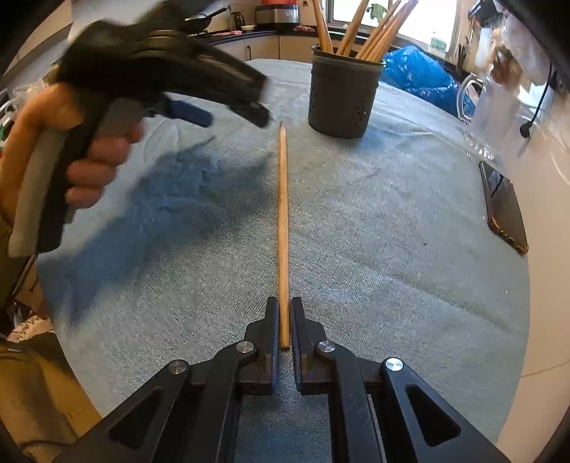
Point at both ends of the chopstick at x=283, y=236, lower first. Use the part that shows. x=283, y=349 and x=282, y=123
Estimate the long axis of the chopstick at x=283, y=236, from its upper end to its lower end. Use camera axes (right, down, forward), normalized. [0.01, 0.83, -0.55]
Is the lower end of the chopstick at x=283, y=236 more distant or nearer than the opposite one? nearer
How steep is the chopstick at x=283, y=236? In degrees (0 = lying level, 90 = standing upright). 1°
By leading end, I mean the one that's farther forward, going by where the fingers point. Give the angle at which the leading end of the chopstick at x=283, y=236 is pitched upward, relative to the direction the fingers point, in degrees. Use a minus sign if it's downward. 45
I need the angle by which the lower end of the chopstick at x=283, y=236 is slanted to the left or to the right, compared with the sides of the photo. 0°
